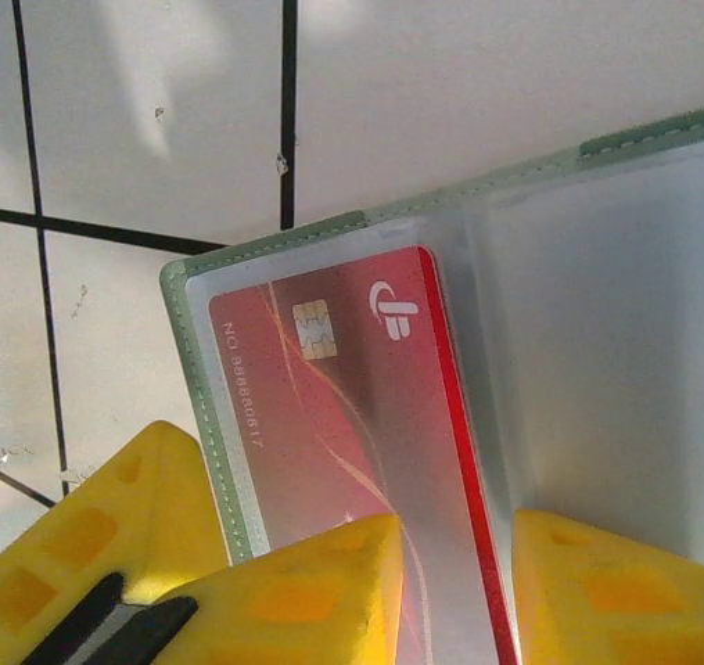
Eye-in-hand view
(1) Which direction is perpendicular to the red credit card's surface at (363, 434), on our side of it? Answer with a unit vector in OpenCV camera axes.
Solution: x=-0.57, y=0.21, z=-0.79
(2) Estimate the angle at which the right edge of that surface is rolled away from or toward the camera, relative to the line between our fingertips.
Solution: Toward the camera by 25°
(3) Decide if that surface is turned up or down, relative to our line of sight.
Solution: Down
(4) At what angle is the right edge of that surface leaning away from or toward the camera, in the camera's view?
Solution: Toward the camera by 36°
